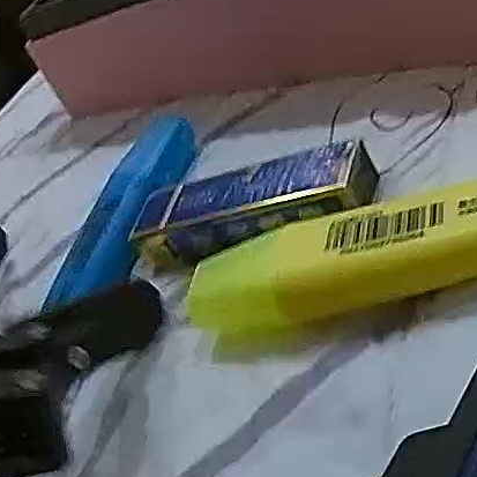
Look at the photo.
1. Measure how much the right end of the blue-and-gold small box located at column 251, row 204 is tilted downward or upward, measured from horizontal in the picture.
Upward by 17°
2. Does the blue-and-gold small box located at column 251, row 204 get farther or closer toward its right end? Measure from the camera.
Closer
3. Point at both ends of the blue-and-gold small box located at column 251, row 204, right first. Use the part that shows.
column 375, row 167 and column 131, row 242
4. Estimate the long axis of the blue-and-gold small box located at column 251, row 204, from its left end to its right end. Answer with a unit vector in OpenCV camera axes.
(0.80, -0.22, -0.56)
